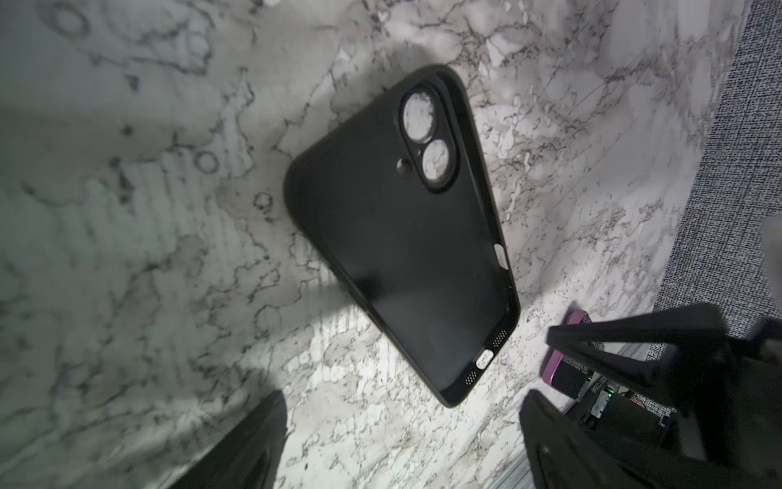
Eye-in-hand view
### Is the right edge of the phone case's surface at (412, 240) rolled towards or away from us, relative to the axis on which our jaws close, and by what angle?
Away by 35 degrees

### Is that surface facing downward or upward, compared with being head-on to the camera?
Down

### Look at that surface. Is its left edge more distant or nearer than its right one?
Nearer

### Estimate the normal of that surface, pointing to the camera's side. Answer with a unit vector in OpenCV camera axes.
x=0.55, y=0.24, z=-0.80

